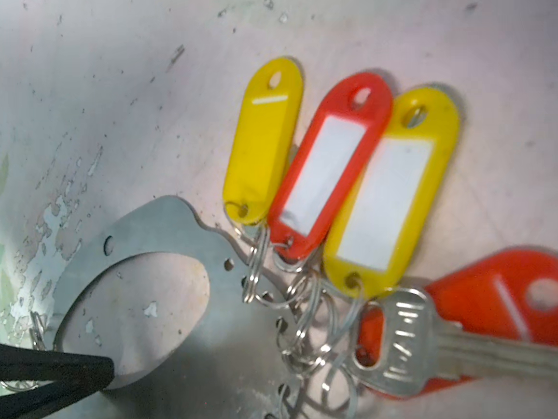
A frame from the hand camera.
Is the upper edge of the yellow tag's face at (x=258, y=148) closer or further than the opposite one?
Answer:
Further
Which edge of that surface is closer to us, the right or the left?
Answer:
Right
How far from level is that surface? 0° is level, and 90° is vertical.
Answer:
4 degrees
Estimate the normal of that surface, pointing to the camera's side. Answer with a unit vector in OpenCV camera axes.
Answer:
(-0.50, -0.30, -0.81)
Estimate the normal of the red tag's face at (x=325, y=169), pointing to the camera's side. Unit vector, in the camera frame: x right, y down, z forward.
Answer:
(-0.57, -0.30, -0.77)
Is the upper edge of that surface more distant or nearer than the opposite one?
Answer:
More distant
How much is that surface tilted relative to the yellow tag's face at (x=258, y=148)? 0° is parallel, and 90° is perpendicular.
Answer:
5 degrees
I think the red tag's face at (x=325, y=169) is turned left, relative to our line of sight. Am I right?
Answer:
Yes
